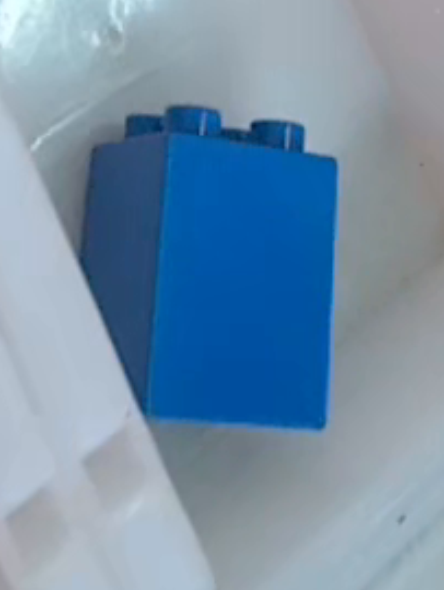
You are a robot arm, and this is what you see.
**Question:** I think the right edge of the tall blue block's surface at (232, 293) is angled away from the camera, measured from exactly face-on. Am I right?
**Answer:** Yes

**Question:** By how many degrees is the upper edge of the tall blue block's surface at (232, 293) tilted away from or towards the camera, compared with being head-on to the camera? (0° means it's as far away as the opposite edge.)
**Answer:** 0 degrees

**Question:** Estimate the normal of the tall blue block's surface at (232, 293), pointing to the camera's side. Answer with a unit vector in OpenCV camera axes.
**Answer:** x=0.46, y=0.00, z=-0.89

